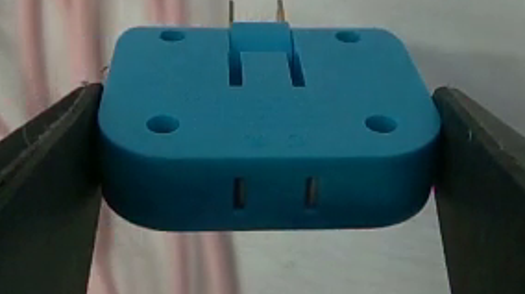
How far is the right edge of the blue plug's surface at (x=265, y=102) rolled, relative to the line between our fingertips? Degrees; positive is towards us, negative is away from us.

-2

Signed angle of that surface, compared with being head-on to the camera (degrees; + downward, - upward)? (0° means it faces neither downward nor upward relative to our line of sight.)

-57

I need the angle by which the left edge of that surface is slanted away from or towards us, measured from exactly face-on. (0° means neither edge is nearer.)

Towards by 3°

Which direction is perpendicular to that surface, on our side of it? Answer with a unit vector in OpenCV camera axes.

x=0.03, y=-0.81, z=-0.59

